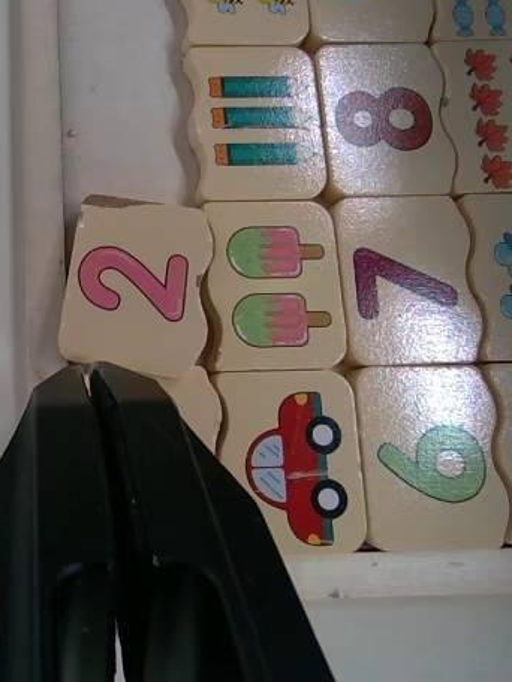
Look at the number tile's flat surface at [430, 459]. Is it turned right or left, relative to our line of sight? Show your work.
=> Normal (right, down, forward): x=0.37, y=-0.13, z=-0.92
Result: right
